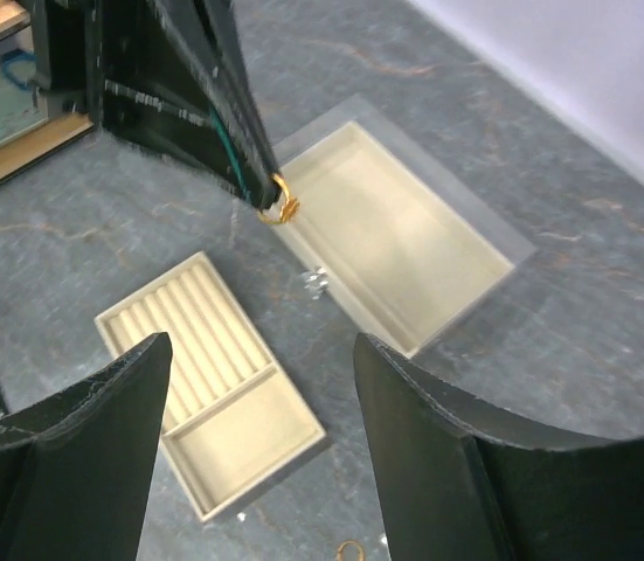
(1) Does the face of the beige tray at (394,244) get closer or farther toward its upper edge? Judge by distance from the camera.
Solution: farther
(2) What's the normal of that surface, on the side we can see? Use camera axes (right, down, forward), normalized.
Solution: (-0.01, -0.37, -0.93)
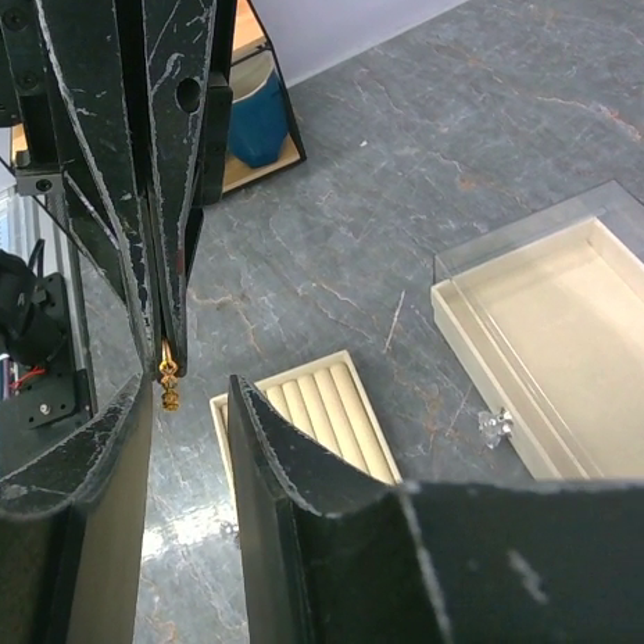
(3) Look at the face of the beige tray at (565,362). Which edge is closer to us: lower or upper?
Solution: the lower edge
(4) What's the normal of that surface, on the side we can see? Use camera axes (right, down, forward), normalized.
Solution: (-0.18, -0.46, -0.87)
